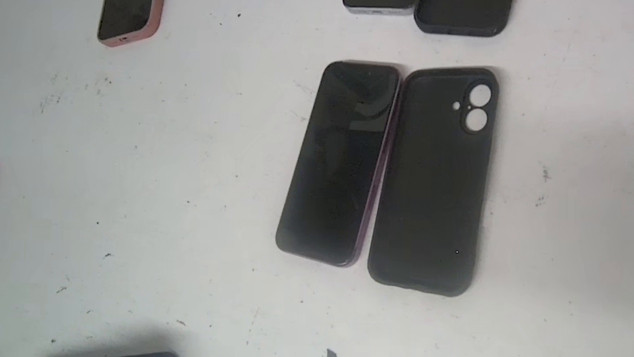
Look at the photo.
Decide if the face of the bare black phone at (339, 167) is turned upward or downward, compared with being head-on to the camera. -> Up
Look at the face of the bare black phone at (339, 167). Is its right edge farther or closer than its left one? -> Closer
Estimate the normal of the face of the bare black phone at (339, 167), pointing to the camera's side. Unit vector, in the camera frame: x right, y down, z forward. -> [-0.54, -0.29, -0.79]
